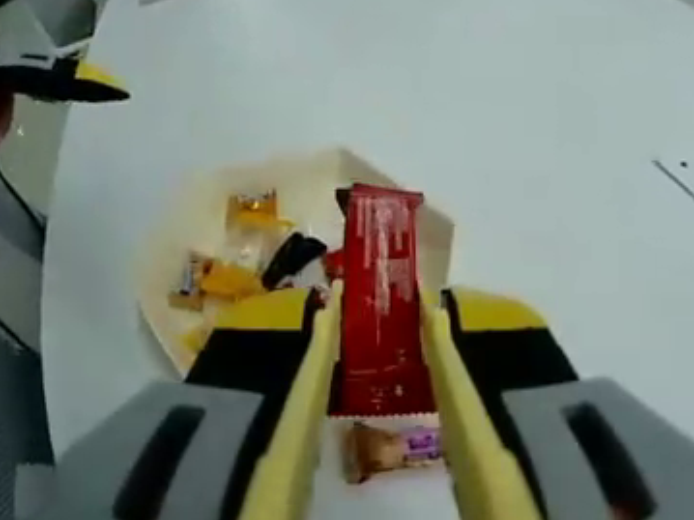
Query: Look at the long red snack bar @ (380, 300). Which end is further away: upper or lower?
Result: Upper
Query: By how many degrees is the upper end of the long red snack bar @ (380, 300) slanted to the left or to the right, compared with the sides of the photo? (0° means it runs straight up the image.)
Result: 0 deg
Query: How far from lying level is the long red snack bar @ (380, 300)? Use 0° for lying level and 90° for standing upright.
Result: 9 deg
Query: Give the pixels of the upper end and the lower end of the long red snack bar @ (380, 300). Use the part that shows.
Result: (380, 184) and (380, 415)
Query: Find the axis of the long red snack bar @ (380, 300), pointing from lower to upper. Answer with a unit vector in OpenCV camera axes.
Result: [0.07, -0.76, 0.65]
